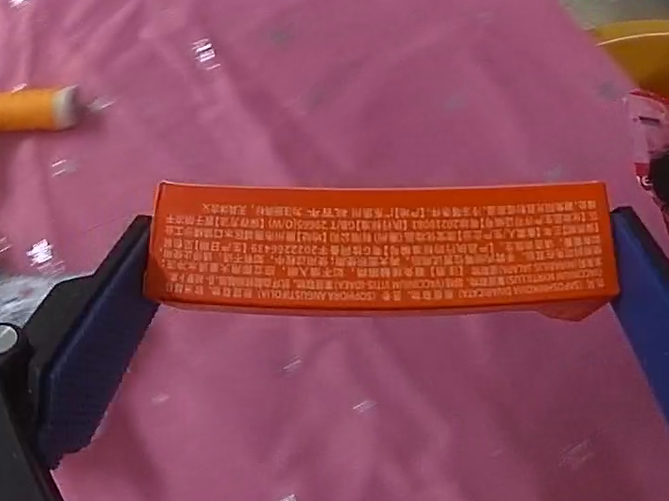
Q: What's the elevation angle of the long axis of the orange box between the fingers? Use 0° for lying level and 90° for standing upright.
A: 0 degrees
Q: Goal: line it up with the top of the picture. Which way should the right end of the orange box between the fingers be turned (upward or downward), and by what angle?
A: 0 degrees
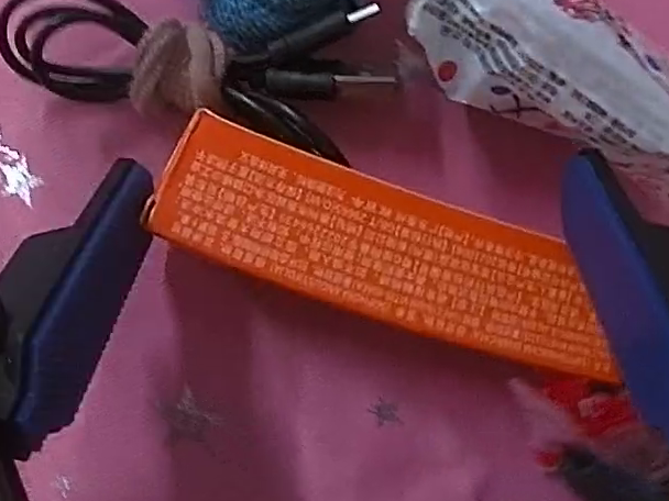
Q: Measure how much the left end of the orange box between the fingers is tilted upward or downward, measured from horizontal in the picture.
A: up by 20 degrees
